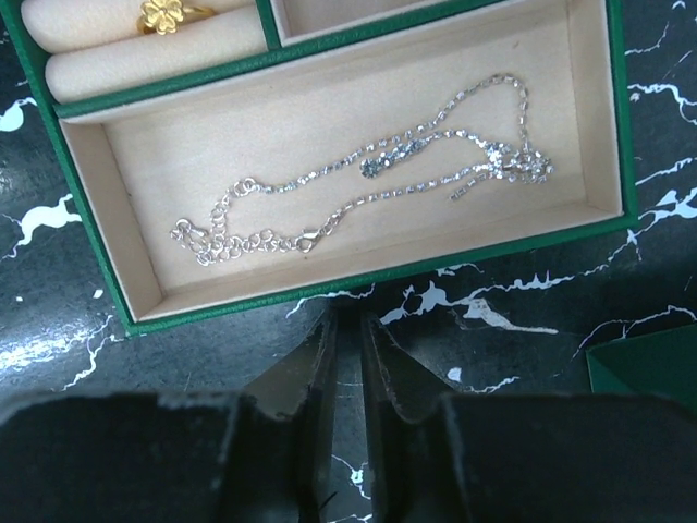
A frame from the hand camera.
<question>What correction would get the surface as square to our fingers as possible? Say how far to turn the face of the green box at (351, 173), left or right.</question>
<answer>turn it right by 2°</answer>
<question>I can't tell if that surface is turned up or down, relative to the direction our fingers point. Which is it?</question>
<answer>up</answer>
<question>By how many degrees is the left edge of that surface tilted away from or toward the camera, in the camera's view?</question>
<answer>away from the camera by 2°</answer>
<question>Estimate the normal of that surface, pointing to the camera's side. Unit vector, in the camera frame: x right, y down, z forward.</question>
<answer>[-0.03, 0.24, -0.97]</answer>
